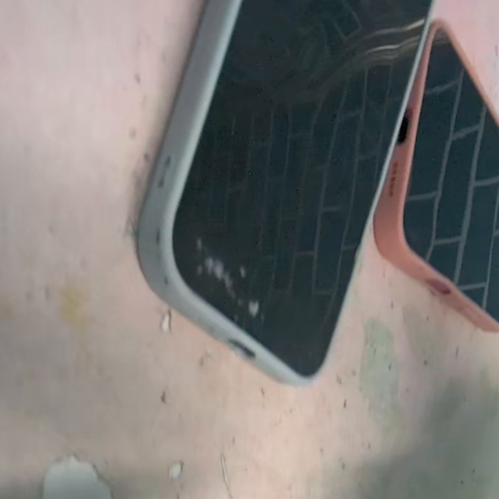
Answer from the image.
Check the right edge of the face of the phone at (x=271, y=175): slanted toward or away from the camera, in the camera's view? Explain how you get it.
Normal (right, down, forward): x=0.77, y=-0.07, z=-0.64
Result: Away from the camera
